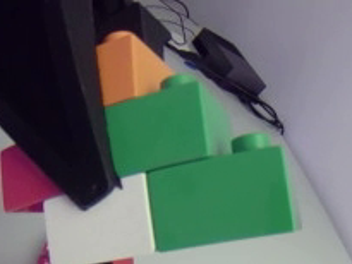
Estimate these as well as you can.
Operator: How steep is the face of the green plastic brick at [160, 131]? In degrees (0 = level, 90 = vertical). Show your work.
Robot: Normal (right, down, forward): x=-0.36, y=-0.20, z=-0.91
Up: x=0.54, y=-0.73, z=-0.41
Result: 71 degrees
